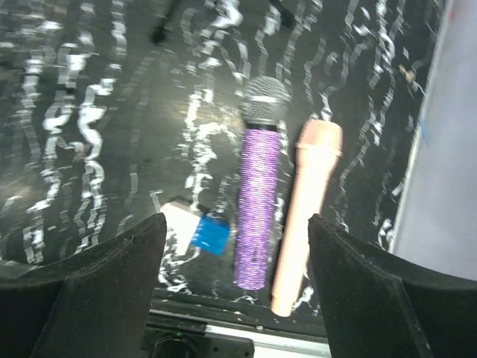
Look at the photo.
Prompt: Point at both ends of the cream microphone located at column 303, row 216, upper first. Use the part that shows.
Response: column 326, row 121 and column 277, row 314

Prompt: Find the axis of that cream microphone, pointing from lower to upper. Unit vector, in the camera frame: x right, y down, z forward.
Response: (0.20, -0.97, -0.15)

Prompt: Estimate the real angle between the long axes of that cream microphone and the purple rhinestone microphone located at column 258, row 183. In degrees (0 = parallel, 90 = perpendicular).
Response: 7 degrees

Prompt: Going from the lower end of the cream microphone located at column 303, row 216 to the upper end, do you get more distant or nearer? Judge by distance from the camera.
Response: nearer

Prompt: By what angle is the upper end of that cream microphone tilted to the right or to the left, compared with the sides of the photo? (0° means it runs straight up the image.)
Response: 14 degrees to the right

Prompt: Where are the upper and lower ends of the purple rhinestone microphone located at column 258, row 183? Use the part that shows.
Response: column 267, row 76 and column 248, row 289

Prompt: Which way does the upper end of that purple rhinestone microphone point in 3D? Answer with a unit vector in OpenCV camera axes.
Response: (0.08, -0.99, -0.12)

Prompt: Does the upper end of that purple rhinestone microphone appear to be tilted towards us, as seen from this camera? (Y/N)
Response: Y

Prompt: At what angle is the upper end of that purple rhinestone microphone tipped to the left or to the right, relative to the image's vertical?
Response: 5 degrees to the right

